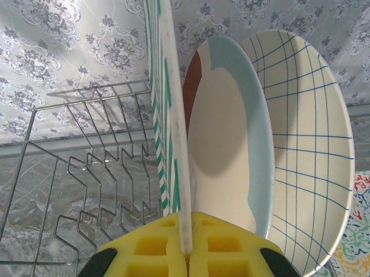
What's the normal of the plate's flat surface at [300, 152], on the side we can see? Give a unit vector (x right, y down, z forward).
x=-0.97, y=0.03, z=-0.22
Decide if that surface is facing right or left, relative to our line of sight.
left
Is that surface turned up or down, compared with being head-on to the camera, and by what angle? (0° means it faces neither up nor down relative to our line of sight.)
5° down
